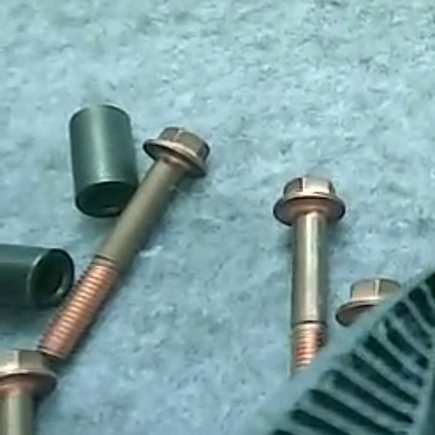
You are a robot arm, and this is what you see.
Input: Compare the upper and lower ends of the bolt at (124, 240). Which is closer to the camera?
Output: lower
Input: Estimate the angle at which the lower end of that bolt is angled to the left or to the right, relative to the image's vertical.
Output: 32° left
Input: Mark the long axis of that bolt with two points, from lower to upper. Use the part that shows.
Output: (50, 358) and (192, 133)
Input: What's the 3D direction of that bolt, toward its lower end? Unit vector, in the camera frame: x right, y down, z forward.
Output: x=-0.44, y=0.86, z=-0.25
